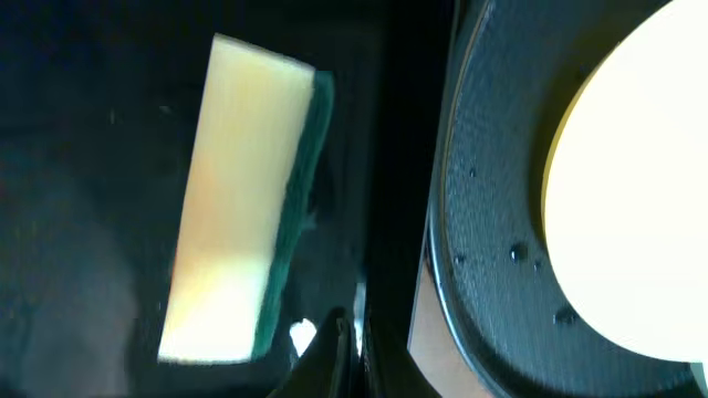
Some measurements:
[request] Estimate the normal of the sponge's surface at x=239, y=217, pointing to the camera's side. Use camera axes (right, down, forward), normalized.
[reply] x=0.28, y=0.28, z=-0.92
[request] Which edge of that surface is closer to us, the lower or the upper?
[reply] The upper edge
